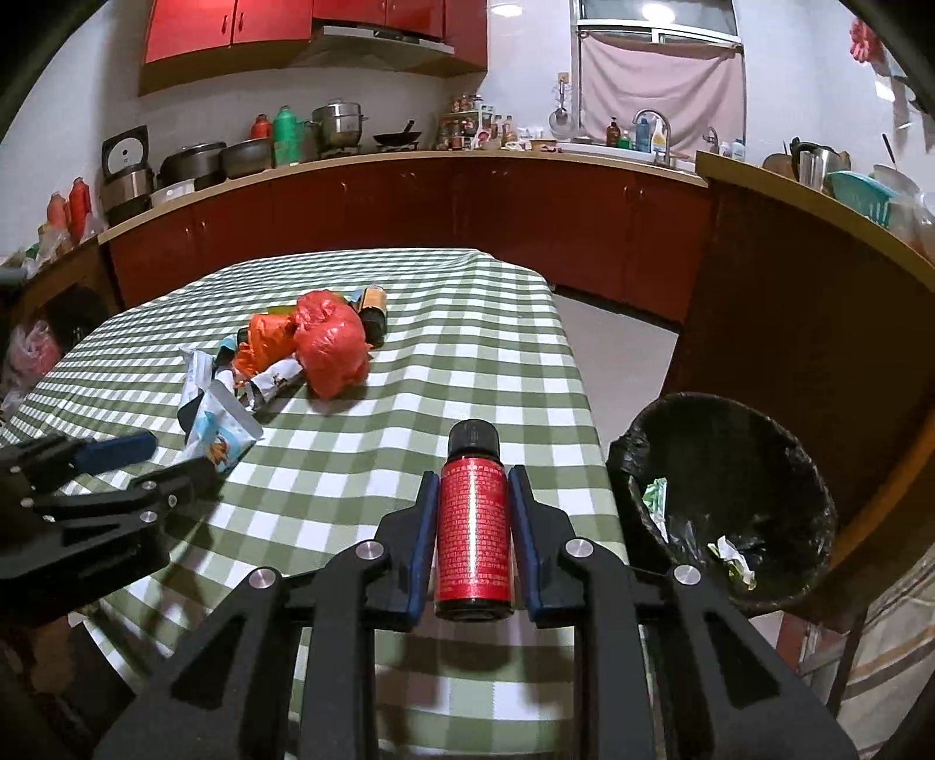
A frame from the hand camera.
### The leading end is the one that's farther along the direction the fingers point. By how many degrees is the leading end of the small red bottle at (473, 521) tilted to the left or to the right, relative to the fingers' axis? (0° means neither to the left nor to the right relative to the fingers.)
0 degrees.

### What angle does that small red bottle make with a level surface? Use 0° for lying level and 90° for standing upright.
3 degrees.

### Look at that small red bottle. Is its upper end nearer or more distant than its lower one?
More distant.

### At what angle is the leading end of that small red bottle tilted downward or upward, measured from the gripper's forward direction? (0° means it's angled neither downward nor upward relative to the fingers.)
Up by 27 degrees.

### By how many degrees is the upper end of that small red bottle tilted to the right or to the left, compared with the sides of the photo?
0 degrees.

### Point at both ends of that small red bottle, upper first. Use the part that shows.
(473, 419) and (473, 621)

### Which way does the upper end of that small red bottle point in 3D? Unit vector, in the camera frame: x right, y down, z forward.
x=0.01, y=-0.63, z=0.78

